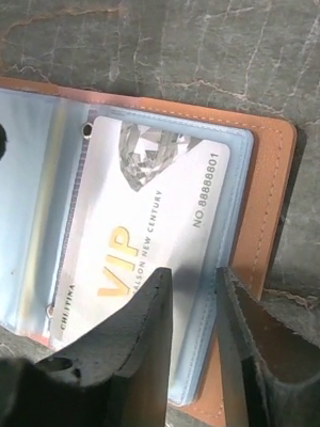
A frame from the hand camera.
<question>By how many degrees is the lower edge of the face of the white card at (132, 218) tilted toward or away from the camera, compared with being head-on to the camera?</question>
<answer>toward the camera by 1 degree</answer>
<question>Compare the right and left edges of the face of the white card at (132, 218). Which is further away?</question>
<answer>the left edge</answer>
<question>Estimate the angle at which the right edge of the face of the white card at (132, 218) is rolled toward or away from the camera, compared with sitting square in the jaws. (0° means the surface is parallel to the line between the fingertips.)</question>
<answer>toward the camera by 24 degrees</answer>
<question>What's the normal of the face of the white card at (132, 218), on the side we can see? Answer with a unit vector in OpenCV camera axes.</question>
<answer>x=-0.48, y=-0.03, z=-0.88</answer>
